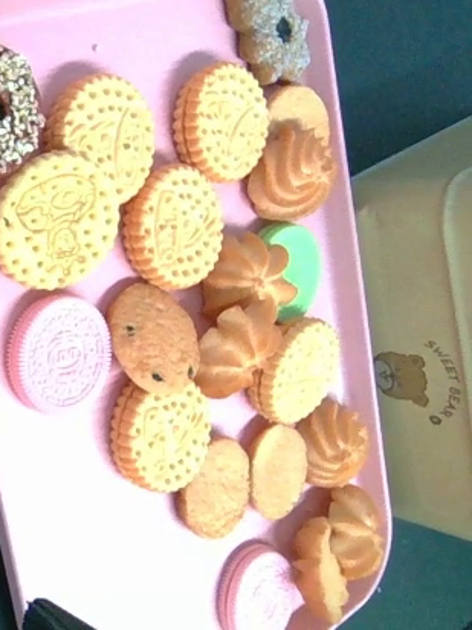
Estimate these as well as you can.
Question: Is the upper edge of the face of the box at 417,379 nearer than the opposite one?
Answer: yes

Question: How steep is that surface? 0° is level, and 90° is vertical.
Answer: 88°

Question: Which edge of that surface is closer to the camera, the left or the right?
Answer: the right edge

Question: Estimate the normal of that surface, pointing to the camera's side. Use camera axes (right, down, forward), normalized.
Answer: (-0.52, 0.36, -0.77)

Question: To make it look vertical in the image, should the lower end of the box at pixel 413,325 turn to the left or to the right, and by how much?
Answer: turn it to the left by 4°

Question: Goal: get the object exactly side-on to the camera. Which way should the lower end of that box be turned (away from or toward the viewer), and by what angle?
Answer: turn it toward the viewer by 21°

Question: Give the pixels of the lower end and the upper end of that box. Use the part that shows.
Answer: 428,532 and 400,128

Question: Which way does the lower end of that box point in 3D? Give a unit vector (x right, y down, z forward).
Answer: (0.08, 0.94, 0.32)

